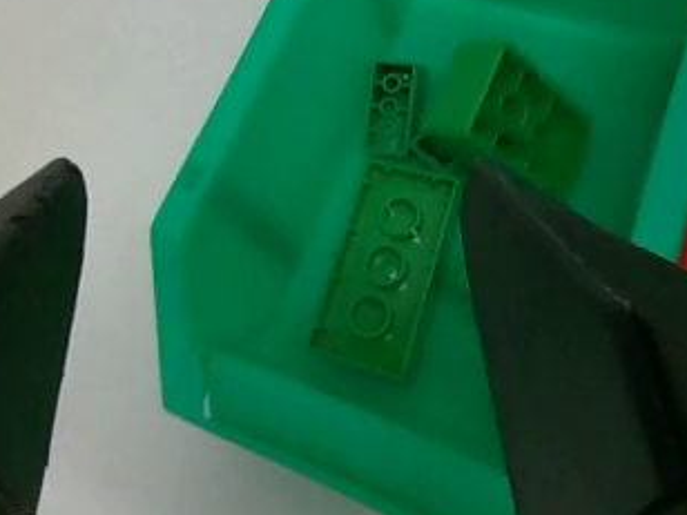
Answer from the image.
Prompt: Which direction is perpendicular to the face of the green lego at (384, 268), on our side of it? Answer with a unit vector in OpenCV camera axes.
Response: x=-0.30, y=-0.27, z=-0.91

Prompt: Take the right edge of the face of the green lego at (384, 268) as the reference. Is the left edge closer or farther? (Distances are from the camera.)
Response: farther

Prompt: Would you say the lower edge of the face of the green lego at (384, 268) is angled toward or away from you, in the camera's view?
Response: toward me

